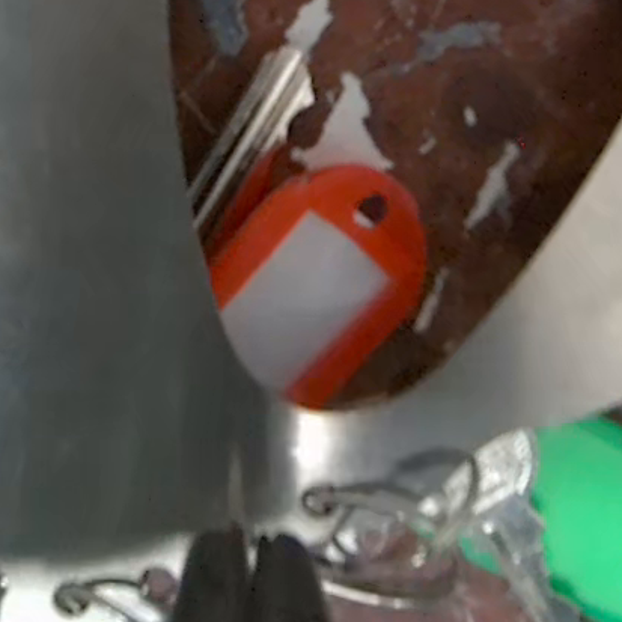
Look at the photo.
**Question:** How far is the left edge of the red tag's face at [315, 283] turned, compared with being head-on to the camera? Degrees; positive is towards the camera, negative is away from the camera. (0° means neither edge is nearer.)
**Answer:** 8

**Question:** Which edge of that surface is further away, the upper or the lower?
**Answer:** Lower

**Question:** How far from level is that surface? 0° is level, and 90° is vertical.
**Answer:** 4°

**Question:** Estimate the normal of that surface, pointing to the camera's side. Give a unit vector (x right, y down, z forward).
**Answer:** [0.13, 0.47, -0.87]

